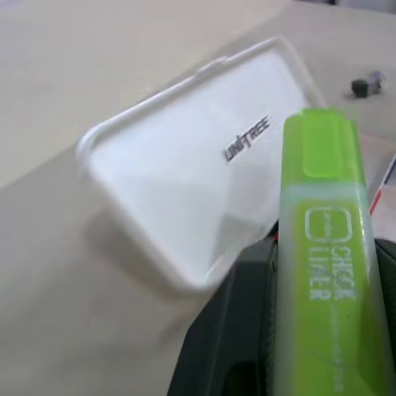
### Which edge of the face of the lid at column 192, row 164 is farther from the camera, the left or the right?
the right edge

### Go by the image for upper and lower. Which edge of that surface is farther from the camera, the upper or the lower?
the upper edge

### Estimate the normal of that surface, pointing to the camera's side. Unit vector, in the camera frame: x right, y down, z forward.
(0.63, -0.28, -0.73)

